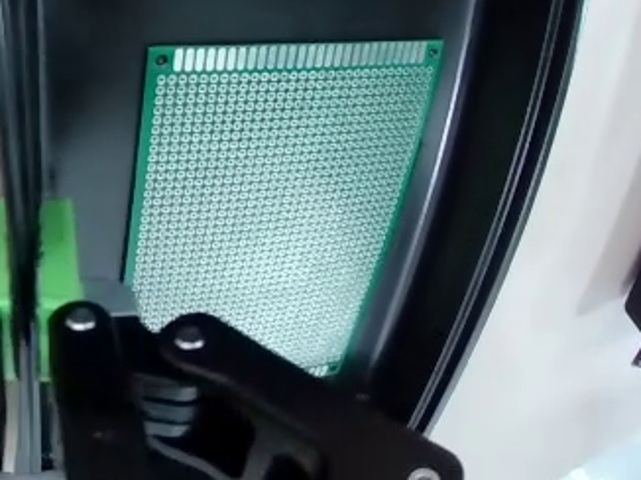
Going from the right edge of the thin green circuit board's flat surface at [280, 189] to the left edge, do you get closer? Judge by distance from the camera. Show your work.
Normal (right, down, forward): (0.42, 0.61, -0.68)
Result: yes
